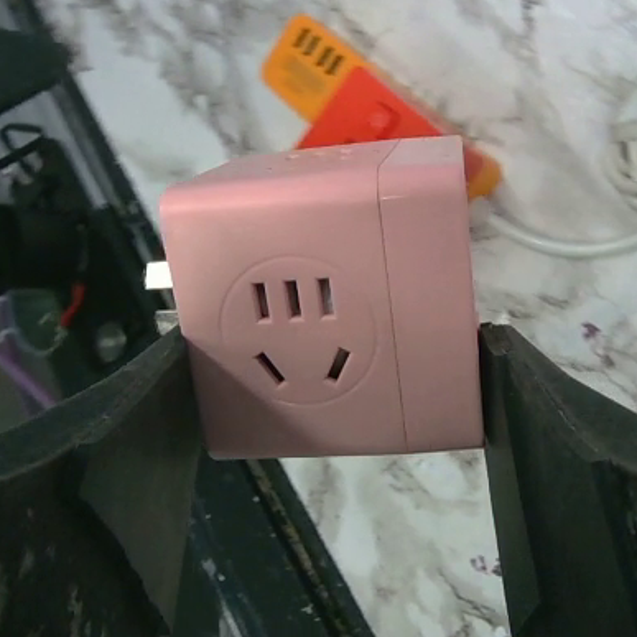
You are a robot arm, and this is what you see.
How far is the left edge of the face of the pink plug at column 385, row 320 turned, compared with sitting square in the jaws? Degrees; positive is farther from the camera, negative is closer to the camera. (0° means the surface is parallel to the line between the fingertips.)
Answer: 6
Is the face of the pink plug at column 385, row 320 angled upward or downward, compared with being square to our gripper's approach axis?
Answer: Up.
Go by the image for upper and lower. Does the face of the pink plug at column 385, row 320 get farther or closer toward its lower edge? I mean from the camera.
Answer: Farther.
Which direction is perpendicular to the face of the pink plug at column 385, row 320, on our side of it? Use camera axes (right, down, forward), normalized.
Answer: x=-0.21, y=0.37, z=-0.91
